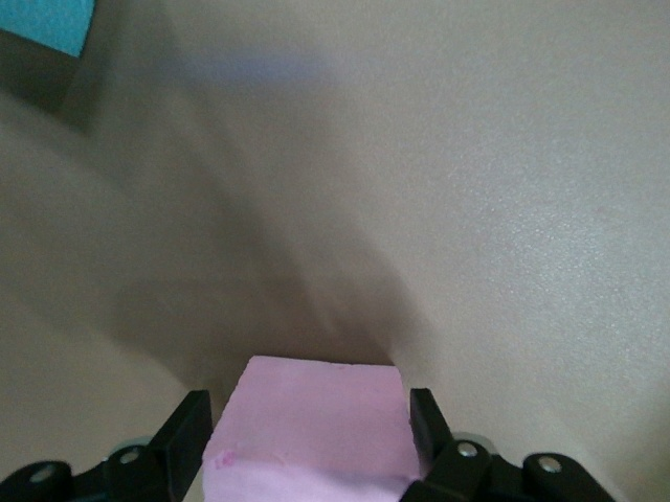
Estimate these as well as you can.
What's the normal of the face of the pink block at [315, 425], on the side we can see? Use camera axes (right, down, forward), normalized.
x=0.04, y=-0.96, z=-0.27
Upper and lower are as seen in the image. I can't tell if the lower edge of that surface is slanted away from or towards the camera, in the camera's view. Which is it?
towards the camera
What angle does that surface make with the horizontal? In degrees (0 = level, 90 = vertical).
87 degrees
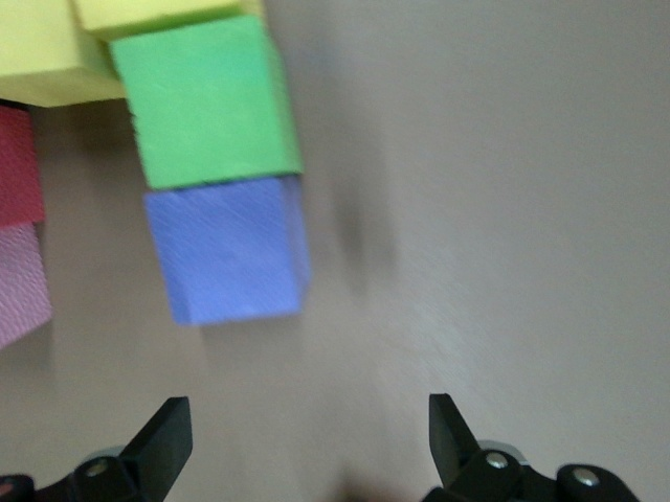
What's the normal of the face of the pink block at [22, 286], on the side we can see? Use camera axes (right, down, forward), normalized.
x=1.00, y=0.00, z=0.06
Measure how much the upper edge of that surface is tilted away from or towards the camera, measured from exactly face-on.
towards the camera by 1 degree
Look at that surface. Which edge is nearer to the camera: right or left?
the left edge
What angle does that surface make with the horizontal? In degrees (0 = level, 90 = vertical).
86 degrees
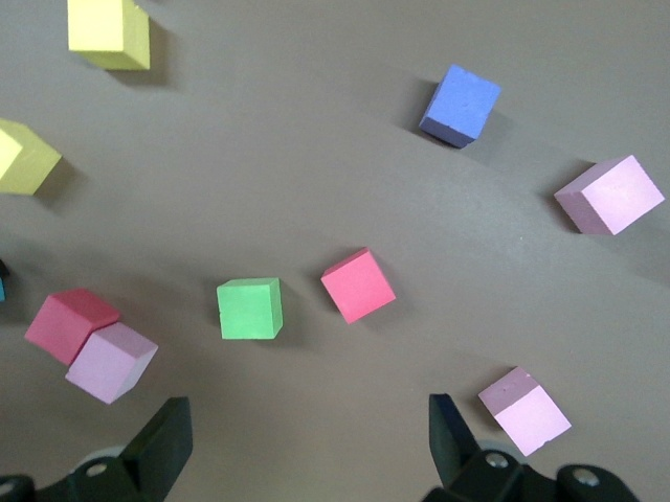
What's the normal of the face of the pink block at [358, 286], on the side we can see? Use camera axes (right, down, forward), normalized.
x=-0.06, y=0.07, z=-1.00
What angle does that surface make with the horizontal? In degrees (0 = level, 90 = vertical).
1 degree
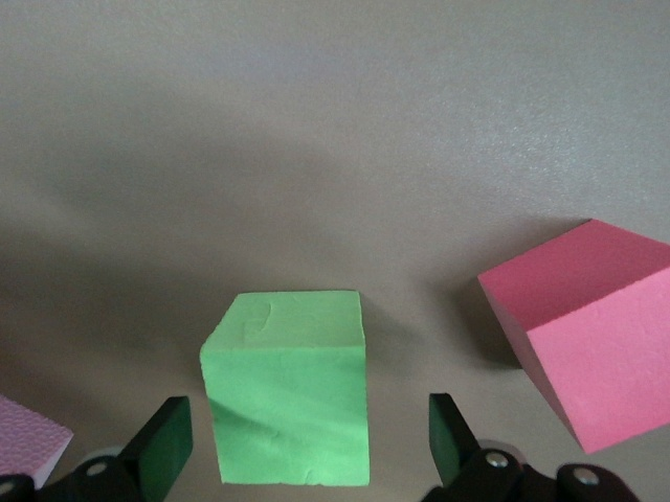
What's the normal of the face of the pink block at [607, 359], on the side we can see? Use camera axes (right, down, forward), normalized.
x=-0.04, y=0.24, z=-0.97
